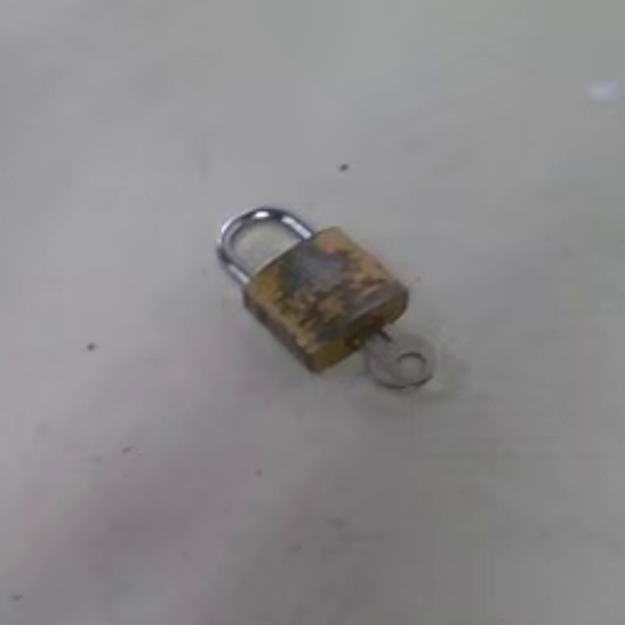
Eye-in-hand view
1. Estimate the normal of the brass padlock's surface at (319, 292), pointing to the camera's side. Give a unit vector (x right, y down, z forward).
[-0.14, -0.57, -0.81]
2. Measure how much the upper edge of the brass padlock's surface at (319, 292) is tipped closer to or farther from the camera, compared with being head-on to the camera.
36 degrees farther
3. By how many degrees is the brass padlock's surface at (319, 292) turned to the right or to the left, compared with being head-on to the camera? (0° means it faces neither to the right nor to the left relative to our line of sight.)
10 degrees left
